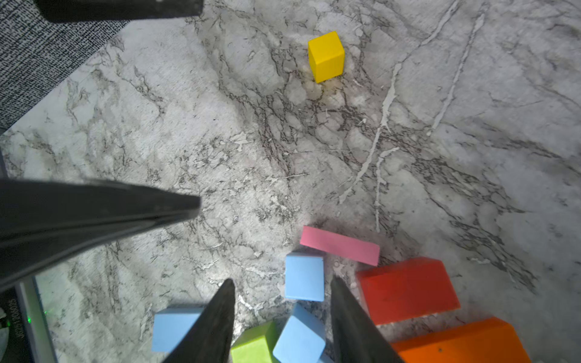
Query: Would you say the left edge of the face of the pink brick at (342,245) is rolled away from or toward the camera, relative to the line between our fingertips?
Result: Away.
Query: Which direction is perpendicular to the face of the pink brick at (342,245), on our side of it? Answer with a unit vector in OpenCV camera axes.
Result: [-0.17, -0.10, -0.98]
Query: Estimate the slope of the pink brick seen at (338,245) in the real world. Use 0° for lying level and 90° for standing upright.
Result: 1 deg.
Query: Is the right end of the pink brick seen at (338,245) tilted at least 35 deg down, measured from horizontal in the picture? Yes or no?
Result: No.
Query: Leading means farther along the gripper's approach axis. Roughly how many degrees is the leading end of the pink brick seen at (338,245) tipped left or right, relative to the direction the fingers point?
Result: 73 deg left.
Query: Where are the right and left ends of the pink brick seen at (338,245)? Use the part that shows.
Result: (378,257) and (301,234)
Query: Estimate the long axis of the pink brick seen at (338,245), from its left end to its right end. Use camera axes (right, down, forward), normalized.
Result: [0.96, 0.22, -0.19]
